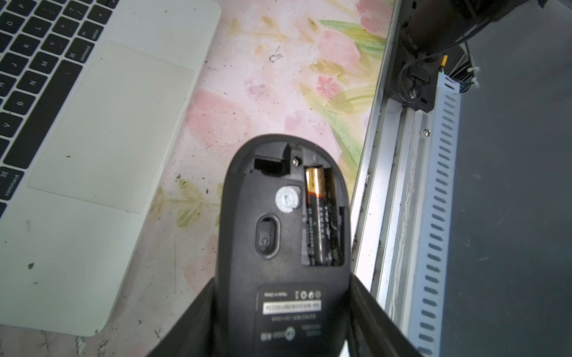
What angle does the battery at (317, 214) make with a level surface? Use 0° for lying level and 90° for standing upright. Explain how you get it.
Ends: upper (314, 167); lower (320, 265)
Axis, lower to upper (right, down, forward): [-0.01, -0.96, 0.29]
Up: [0.23, -0.20, -0.95]
Result: 6 deg
